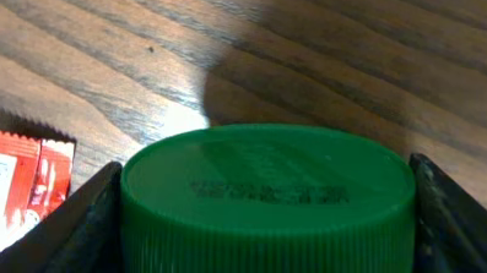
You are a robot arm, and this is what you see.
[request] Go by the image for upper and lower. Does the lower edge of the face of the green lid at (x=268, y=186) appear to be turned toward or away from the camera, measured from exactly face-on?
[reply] Toward the camera
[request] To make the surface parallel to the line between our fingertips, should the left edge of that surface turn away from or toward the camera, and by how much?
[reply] Turn it 1 degree away from the camera
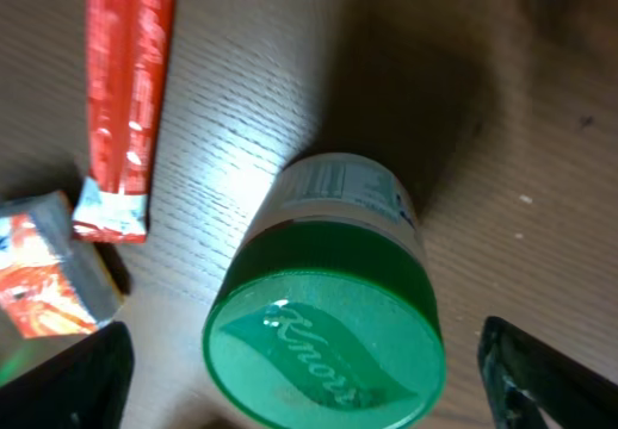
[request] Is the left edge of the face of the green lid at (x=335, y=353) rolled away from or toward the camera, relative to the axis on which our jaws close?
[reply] Away from the camera
